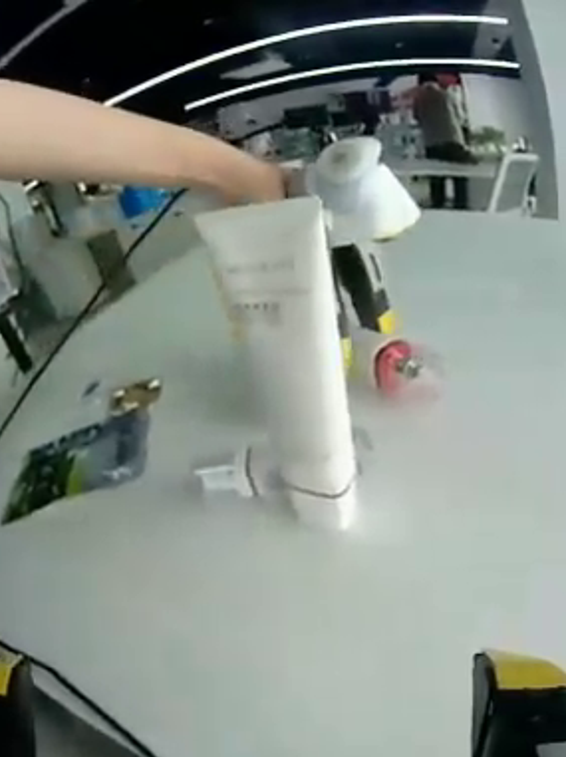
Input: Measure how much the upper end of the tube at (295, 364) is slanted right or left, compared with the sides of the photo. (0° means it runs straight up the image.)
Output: 13 degrees left.
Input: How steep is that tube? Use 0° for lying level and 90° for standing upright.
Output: 87 degrees.
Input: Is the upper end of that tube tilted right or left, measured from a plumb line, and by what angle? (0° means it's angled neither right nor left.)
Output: 0 degrees.
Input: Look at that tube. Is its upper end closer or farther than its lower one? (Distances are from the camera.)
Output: Closer.
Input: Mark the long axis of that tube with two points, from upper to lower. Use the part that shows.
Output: (255, 200) and (328, 530)
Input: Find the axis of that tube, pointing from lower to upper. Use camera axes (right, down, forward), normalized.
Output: x=-0.20, y=-0.87, z=-0.45
